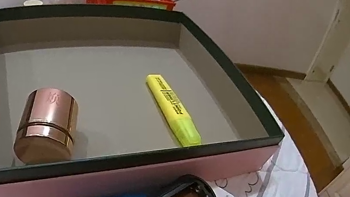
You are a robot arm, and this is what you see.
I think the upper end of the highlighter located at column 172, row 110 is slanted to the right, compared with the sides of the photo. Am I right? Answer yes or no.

No.

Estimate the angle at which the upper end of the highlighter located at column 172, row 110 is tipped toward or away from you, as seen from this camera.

36 deg away from me.

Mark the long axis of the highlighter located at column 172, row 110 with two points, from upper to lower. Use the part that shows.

column 150, row 73 and column 193, row 148

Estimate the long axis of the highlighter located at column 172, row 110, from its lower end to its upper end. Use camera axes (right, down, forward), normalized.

x=-0.43, y=-0.67, z=0.60

